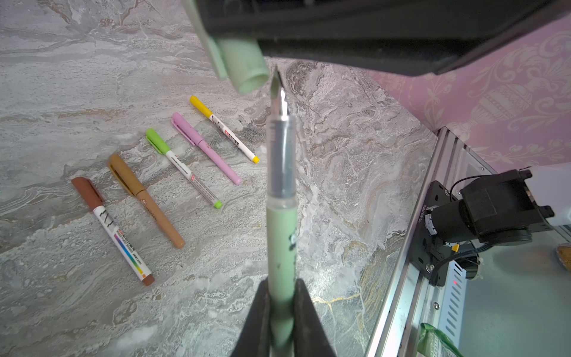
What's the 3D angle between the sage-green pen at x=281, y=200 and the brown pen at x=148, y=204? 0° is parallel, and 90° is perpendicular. 46°.
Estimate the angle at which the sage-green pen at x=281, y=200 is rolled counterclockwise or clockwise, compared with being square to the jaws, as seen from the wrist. 0°.
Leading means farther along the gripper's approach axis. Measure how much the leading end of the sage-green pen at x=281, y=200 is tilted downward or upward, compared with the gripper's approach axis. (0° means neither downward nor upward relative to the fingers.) Up by 74°.
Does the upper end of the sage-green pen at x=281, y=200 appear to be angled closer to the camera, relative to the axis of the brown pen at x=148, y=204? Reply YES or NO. YES
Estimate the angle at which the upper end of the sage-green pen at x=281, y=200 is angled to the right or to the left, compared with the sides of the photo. Left by 1°.
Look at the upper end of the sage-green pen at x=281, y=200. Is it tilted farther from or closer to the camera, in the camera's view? Closer.
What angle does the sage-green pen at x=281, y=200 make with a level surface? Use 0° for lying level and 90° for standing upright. 35°.
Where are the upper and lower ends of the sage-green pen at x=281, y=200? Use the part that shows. x=279, y=67 and x=282, y=356
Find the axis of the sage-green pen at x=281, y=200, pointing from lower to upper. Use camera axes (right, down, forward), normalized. [-0.01, -0.98, -0.20]
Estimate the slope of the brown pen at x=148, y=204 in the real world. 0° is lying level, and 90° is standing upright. 1°.
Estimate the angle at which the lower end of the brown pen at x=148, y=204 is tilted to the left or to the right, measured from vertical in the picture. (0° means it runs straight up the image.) Right by 39°.
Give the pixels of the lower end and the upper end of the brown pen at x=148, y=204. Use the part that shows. x=183, y=246 and x=109, y=156
